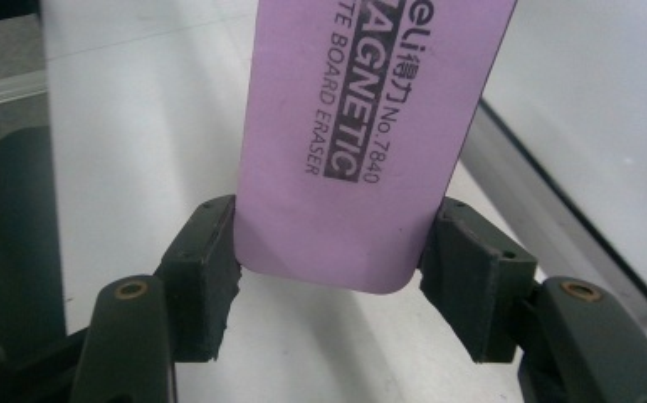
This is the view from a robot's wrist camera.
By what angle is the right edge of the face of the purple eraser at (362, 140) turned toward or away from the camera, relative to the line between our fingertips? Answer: Toward by 4°
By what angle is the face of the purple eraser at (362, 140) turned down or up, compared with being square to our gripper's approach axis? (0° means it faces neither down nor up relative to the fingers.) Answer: Down by 4°
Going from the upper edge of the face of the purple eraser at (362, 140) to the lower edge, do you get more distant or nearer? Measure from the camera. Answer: More distant
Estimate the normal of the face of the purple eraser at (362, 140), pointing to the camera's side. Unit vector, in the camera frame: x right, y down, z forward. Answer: (0.00, 0.37, -0.93)
